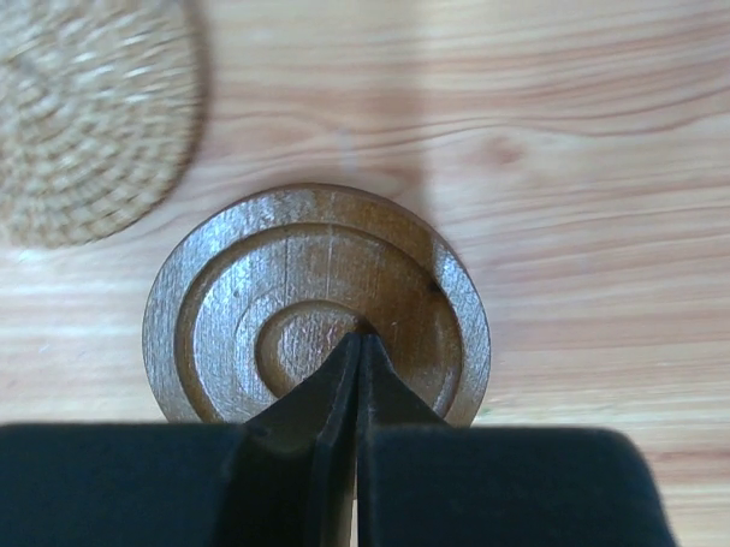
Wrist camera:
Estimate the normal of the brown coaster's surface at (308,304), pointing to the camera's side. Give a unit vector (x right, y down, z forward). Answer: x=-0.05, y=0.25, z=-0.97
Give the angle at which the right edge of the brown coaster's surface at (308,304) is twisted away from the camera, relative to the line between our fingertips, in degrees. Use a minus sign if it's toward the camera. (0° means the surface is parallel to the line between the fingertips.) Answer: -1
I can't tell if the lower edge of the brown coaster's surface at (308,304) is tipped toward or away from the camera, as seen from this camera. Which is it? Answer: away
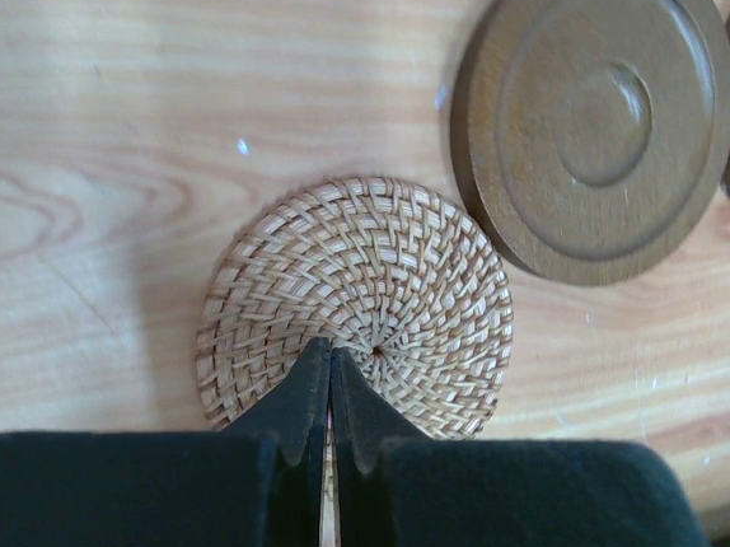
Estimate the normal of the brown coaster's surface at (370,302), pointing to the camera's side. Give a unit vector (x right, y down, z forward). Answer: x=0.33, y=0.13, z=-0.93
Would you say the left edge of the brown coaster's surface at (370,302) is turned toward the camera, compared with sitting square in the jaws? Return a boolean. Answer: true
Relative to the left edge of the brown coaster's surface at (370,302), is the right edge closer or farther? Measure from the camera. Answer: farther
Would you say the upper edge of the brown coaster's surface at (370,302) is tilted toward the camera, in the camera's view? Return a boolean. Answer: true
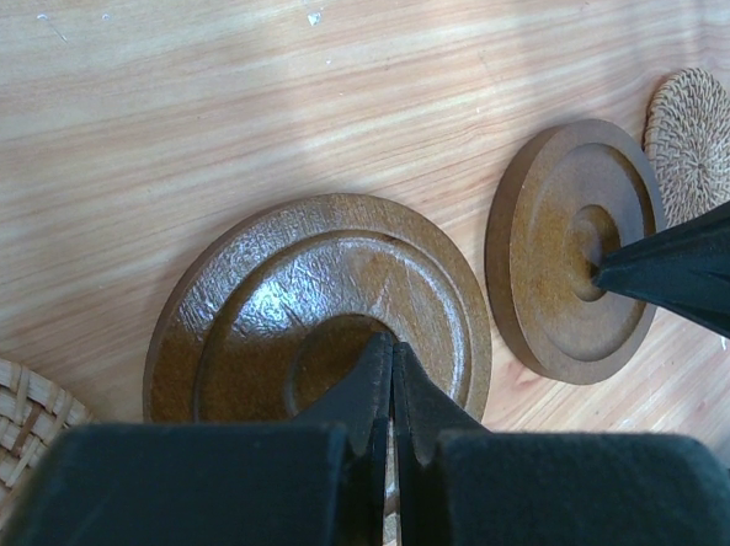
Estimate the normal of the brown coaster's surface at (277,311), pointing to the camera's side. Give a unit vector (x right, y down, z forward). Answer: x=0.53, y=0.12, z=-0.84
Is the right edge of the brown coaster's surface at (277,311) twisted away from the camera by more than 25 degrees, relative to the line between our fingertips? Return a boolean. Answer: true
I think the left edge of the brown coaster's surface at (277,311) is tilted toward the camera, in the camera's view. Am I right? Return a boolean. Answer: true
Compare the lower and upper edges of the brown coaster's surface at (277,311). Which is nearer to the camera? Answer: upper
